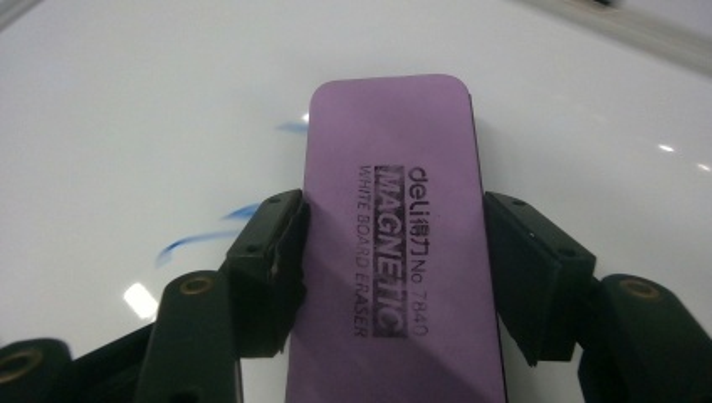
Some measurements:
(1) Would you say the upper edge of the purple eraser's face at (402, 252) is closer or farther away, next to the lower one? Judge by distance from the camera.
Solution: Farther away.
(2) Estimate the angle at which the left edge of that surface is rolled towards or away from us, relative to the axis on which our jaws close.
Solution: 7° away from us.
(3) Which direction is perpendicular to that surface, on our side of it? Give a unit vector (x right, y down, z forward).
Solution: (-0.11, -0.32, -0.94)
